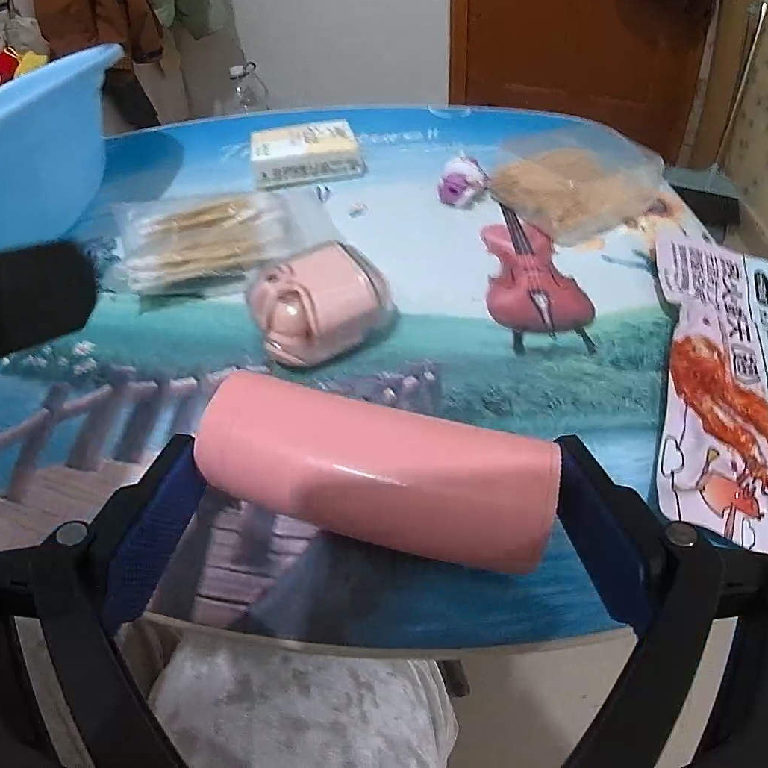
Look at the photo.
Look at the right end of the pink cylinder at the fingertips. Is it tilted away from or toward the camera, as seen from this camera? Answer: Toward
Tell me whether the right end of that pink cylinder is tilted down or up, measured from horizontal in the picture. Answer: Down
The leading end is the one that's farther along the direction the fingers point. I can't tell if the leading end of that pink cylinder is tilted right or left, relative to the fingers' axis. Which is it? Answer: Left
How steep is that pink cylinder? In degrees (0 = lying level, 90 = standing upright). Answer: 2°
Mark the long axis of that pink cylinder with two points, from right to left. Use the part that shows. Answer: column 553, row 520 and column 202, row 416
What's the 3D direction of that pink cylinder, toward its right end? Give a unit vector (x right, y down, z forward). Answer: [0.95, 0.25, -0.19]
